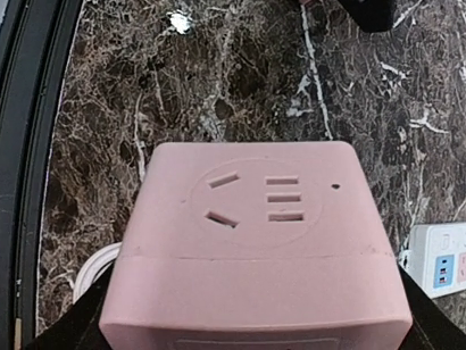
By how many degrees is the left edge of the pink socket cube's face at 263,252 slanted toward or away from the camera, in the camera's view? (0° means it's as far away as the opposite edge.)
0°.
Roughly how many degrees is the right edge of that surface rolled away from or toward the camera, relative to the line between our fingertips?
0°.
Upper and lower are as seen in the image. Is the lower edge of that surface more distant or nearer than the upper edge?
Nearer.
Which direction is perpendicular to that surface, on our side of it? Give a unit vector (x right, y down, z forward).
x=-0.05, y=-0.76, z=-0.65
